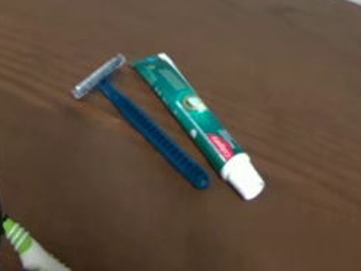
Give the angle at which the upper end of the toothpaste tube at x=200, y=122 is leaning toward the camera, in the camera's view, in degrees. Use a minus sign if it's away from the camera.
-33

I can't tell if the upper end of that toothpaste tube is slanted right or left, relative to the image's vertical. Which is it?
left

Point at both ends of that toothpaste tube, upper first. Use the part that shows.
x=145, y=53 and x=256, y=195

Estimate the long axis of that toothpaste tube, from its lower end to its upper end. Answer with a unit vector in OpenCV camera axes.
[-0.51, -0.68, 0.52]

